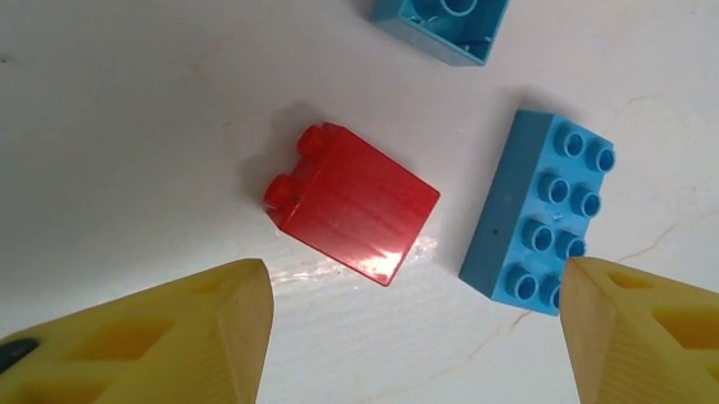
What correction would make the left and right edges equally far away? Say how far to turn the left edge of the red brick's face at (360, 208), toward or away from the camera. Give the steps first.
Normal (right, down, forward): (0.38, 0.23, -0.90)
Result: turn it 23 degrees away from the camera
